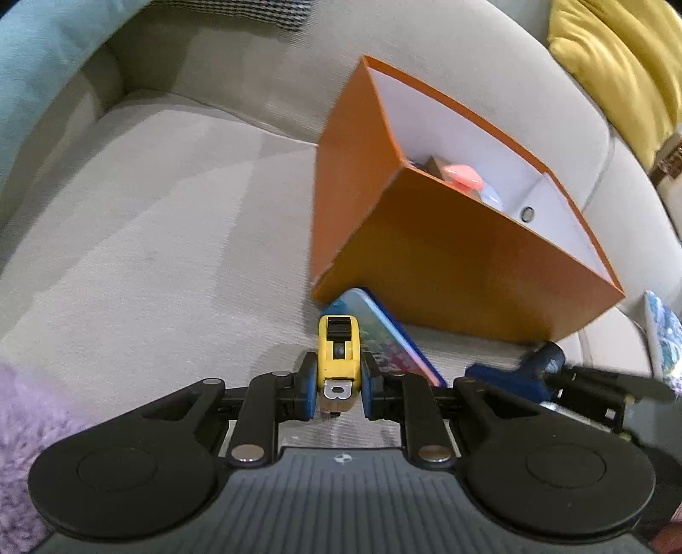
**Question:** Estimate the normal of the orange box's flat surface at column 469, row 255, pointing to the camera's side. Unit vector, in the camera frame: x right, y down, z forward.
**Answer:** [0.02, 0.81, -0.58]

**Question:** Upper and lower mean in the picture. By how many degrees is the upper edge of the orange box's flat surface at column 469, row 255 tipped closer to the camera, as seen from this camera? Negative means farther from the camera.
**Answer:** 53

